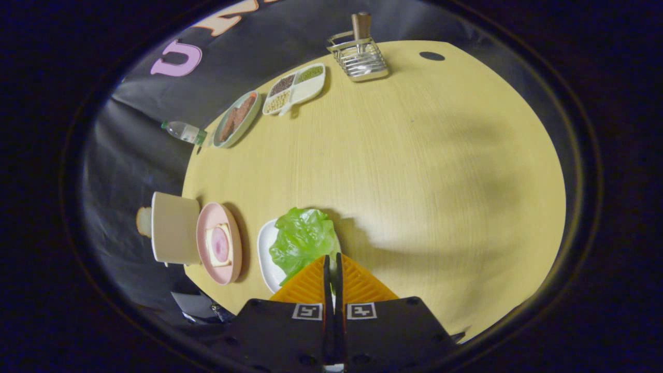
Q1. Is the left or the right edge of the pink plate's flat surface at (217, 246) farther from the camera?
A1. Left

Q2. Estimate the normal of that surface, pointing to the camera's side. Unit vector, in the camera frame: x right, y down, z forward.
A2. x=-0.42, y=-0.17, z=-0.89

